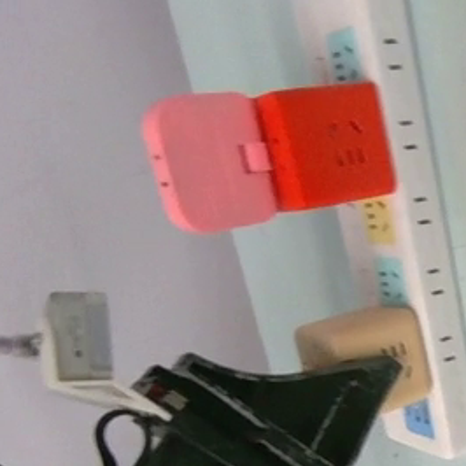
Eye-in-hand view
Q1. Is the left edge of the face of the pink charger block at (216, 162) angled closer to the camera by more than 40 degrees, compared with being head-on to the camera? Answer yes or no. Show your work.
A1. Normal (right, down, forward): [0.45, 0.01, -0.89]
Result: no

